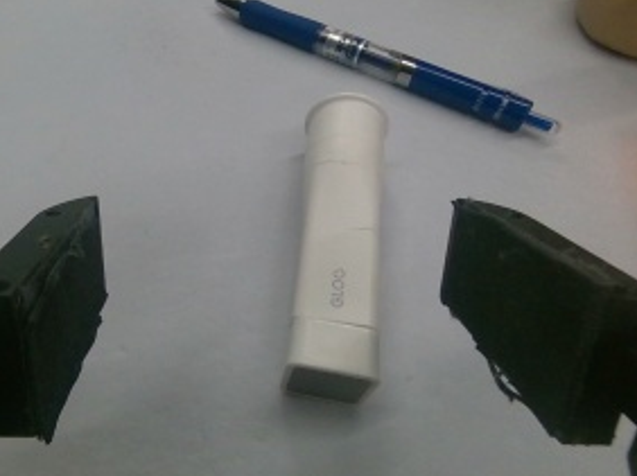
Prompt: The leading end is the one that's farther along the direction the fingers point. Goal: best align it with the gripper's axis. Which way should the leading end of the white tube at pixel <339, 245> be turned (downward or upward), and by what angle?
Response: Turn it 35 degrees downward.

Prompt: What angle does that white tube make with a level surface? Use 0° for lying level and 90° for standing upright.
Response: 1 degree.

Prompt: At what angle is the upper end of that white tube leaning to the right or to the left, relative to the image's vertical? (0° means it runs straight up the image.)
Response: 5 degrees to the right.

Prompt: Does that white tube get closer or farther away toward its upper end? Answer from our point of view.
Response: Farther away.

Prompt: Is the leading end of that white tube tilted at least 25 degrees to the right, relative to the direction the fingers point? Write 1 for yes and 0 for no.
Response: 0

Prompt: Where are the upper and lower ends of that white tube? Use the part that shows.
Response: <351, 95> and <326, 396>

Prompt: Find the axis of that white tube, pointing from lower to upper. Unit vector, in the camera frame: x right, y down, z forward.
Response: x=0.09, y=-0.80, z=0.59

